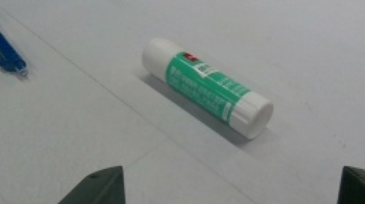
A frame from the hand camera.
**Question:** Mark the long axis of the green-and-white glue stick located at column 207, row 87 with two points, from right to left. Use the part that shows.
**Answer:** column 265, row 126 and column 146, row 46

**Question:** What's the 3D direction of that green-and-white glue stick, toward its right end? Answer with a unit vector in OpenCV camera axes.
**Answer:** (0.68, 0.49, -0.55)

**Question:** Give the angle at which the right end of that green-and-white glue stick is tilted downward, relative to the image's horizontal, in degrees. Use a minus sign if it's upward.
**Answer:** 34

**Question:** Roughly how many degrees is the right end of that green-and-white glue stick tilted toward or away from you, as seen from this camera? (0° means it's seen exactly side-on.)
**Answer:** 32° toward

